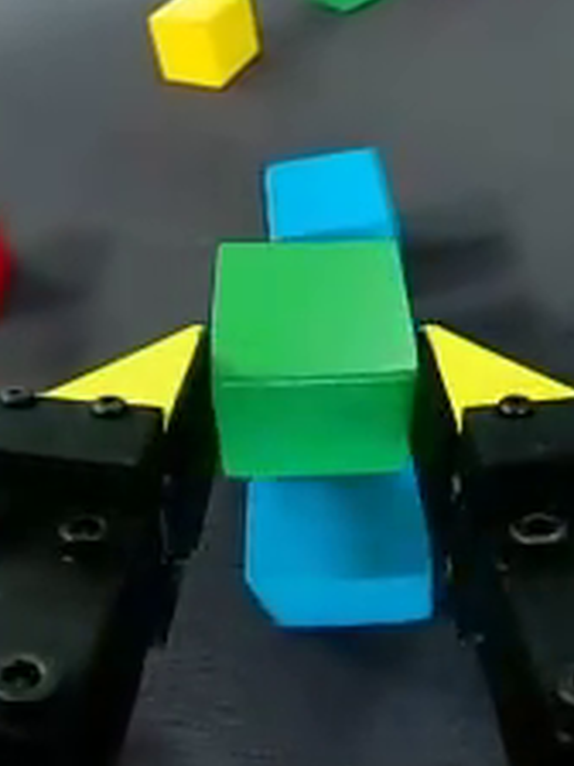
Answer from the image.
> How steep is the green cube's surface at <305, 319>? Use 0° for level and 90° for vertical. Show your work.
Normal (right, down, forward): (-0.06, -0.63, -0.78)
Up: (-0.18, -0.56, -0.81)
Result: 8°
